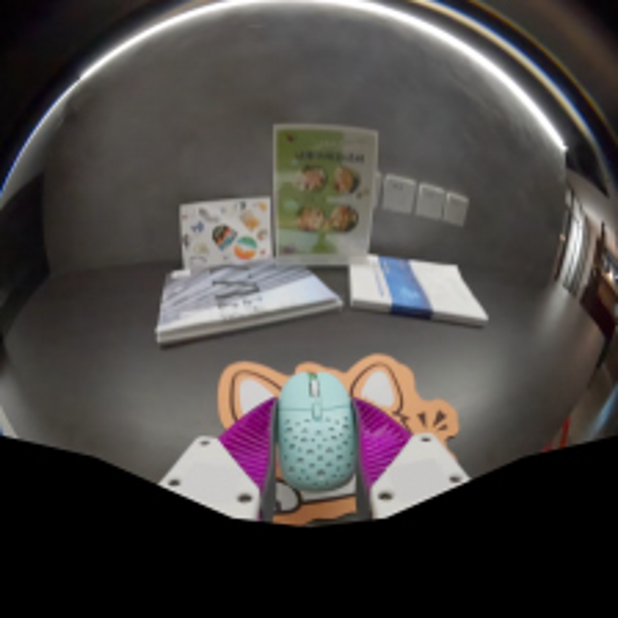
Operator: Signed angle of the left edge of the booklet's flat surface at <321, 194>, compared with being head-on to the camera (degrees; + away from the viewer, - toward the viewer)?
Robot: -8
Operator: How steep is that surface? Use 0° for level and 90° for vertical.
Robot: 89°
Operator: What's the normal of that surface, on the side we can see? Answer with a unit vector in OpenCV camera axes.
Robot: [0.09, 0.55, -0.83]
